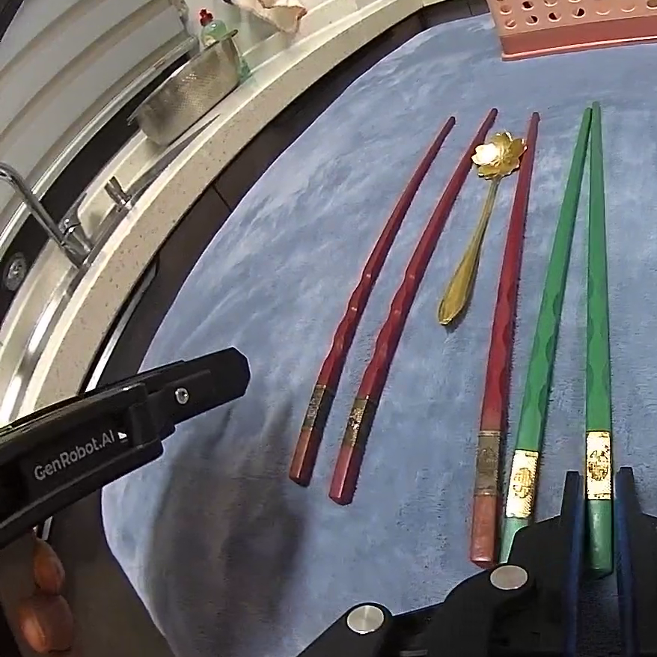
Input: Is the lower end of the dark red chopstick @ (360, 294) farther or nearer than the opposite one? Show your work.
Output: Ends: lower (297, 483); upper (452, 117)
Axis, upper to lower (right, down, forward): [-0.35, 0.81, -0.46]
Result: nearer
